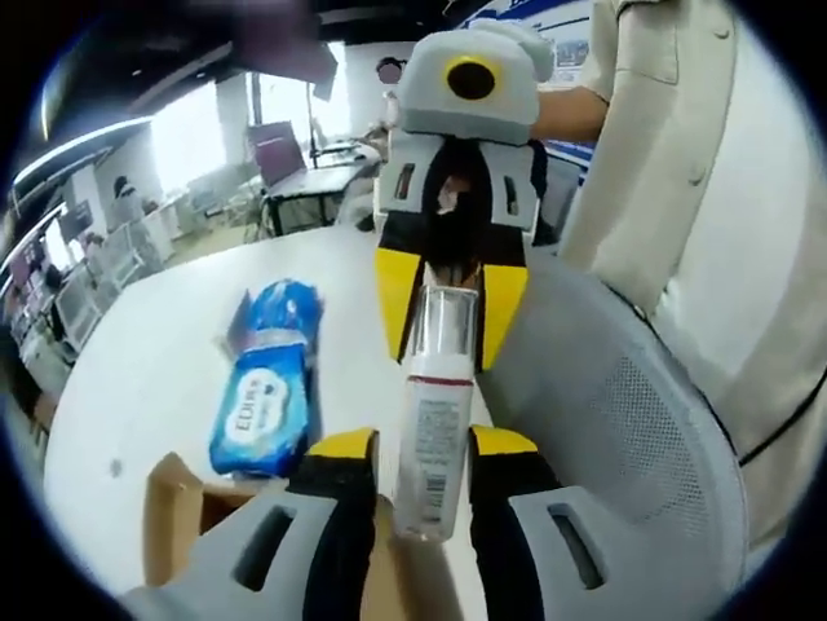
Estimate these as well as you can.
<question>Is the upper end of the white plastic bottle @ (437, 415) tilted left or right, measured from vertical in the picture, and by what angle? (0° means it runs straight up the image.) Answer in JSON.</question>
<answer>{"direction": "right", "degrees": 7}</answer>
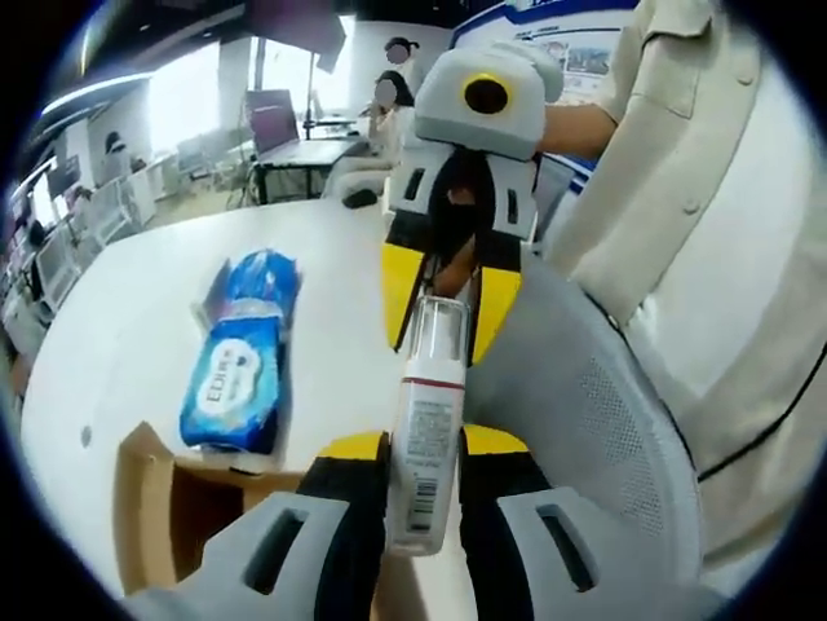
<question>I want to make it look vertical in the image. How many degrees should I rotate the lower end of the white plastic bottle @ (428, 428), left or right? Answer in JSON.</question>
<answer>{"turn": "right", "degrees": 7}</answer>
